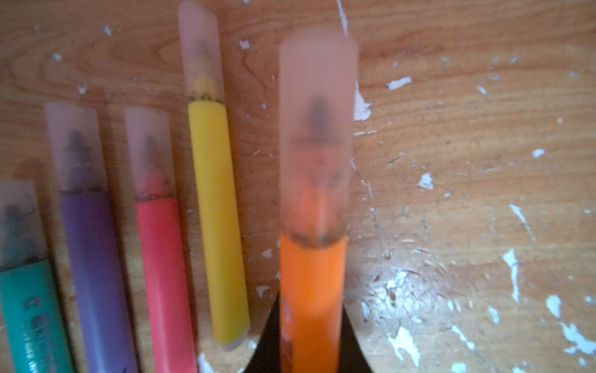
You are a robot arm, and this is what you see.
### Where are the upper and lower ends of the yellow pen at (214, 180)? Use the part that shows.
(194, 0) and (233, 347)

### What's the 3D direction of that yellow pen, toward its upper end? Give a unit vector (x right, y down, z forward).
[-0.10, -0.99, -0.07]

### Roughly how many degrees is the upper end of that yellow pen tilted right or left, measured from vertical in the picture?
6 degrees left

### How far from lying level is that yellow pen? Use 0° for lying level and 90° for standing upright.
1 degree

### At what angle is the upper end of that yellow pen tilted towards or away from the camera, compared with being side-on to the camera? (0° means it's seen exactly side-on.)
0 degrees

